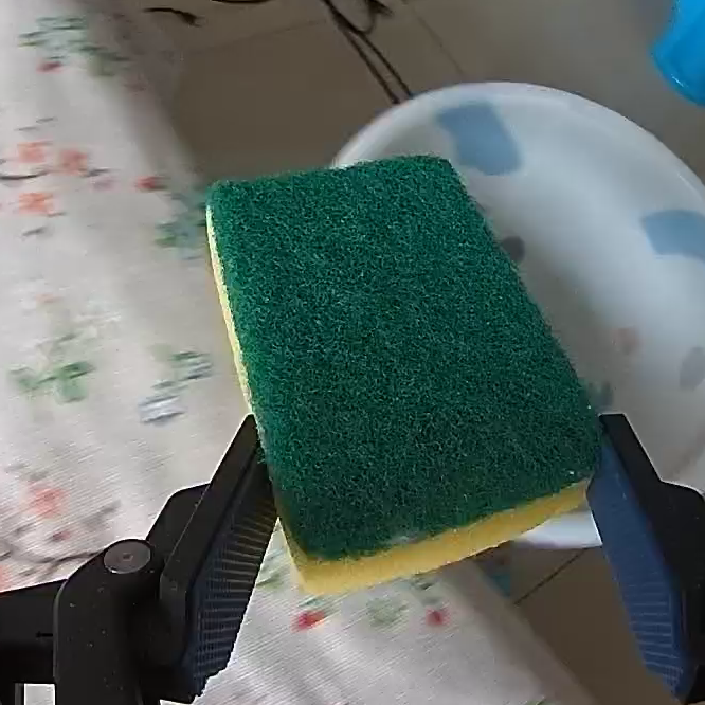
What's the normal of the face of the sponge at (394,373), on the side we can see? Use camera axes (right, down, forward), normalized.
x=0.02, y=-0.54, z=-0.84
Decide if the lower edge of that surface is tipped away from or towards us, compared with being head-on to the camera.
towards
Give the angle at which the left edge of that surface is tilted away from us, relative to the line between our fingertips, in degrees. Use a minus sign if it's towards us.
-7
